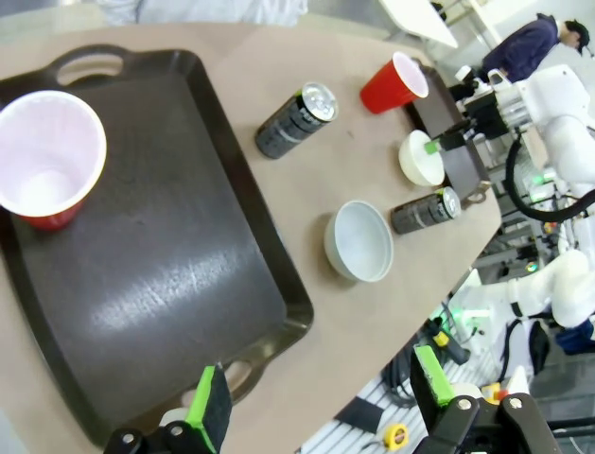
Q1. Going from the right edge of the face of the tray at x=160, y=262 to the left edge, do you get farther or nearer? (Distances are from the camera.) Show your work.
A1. Normal (right, down, forward): [0.59, -0.26, -0.76]
Result: Nearer.

